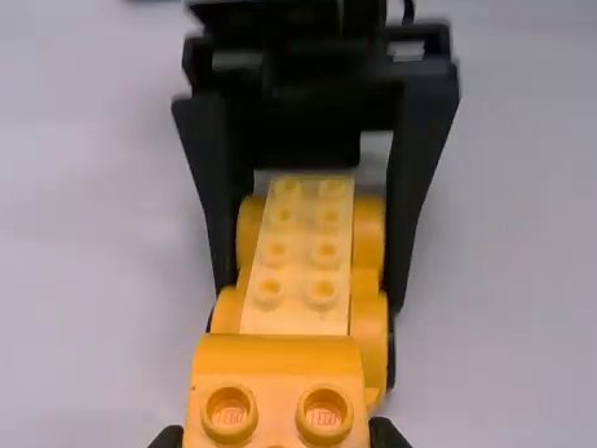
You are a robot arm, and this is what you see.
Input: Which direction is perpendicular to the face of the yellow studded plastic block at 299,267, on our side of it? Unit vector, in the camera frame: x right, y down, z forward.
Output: [-0.04, -0.71, -0.70]
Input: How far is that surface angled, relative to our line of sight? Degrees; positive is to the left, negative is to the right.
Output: 3
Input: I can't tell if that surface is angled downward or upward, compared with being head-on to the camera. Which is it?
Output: Up
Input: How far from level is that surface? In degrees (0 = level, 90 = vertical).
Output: 2°
